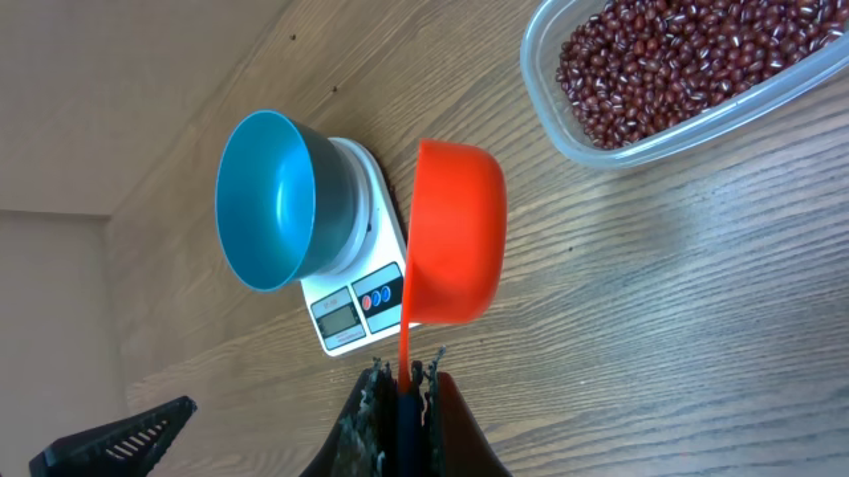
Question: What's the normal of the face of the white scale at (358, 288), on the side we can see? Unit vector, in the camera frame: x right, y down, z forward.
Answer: x=-0.57, y=0.10, z=-0.82

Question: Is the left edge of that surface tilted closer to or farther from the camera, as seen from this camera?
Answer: farther

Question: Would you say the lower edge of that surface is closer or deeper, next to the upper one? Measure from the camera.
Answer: deeper

